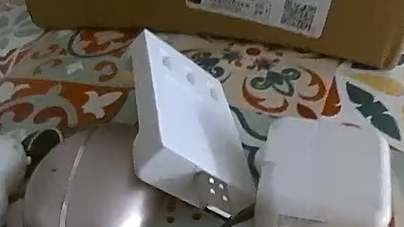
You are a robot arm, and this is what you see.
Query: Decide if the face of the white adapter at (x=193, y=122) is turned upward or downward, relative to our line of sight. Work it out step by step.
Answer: Normal (right, down, forward): [0.70, -0.61, -0.36]
Result: up
